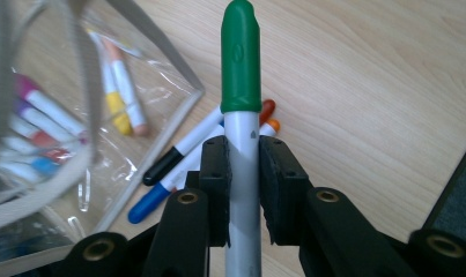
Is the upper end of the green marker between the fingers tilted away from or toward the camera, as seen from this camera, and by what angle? 5 deg away
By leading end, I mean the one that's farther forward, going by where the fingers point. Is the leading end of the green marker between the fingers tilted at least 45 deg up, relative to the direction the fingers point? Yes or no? Yes
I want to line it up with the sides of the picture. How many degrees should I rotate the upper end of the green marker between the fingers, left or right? Turn it 1 deg right
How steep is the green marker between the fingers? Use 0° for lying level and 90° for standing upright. 8 deg
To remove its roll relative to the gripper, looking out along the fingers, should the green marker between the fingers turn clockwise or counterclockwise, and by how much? Turn it 1 deg clockwise
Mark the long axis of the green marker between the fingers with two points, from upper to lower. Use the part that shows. (x=240, y=0) and (x=246, y=275)
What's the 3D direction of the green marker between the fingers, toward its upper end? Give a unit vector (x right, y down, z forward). x=-0.02, y=-1.00, z=0.07
